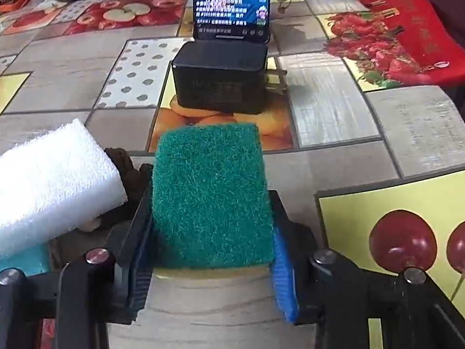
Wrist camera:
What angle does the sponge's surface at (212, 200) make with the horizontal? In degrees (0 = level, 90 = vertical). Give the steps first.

Normal (right, down, forward): x=0.01, y=-0.48, z=-0.88
Up: x=-0.04, y=-0.61, z=-0.79
Result: 9°

